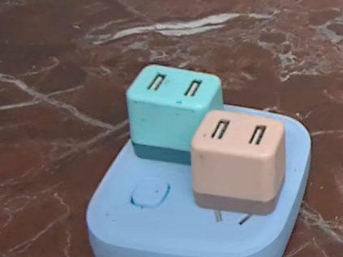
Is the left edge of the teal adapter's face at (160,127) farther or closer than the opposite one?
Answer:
Farther.
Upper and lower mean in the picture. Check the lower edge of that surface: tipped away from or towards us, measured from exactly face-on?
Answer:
Away.
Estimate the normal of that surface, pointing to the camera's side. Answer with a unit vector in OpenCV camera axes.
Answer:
[-0.41, 0.66, -0.63]
